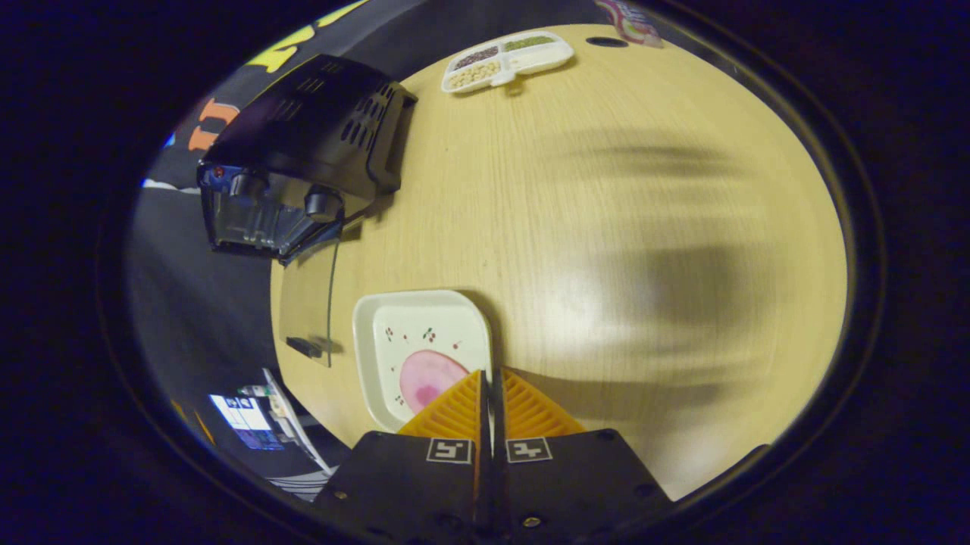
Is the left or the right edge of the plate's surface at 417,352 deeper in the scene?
the left edge
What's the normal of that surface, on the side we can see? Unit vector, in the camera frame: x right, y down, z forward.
x=-0.51, y=-0.12, z=-0.85
